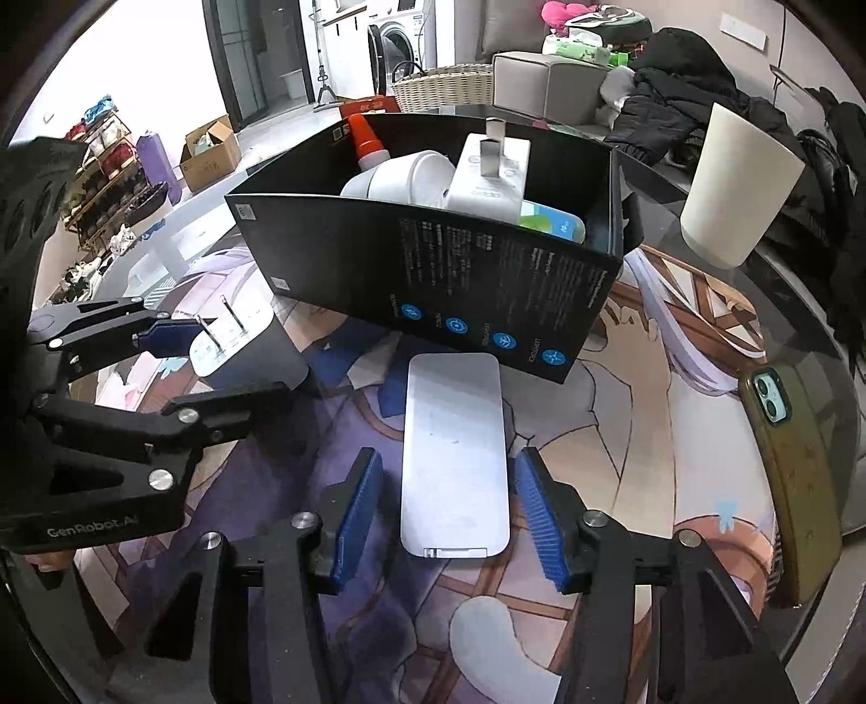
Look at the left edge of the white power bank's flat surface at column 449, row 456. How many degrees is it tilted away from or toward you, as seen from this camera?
3° away.
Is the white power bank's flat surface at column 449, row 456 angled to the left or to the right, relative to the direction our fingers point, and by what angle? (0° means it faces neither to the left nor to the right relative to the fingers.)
4° left.
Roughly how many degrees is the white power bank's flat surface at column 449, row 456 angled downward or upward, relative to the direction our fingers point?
45° up.
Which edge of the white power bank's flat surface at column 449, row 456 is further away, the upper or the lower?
Upper.
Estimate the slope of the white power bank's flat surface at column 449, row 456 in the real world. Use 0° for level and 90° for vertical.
2°.
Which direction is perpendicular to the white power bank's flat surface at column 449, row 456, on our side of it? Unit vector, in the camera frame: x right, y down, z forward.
x=-0.09, y=-0.56, z=-0.82
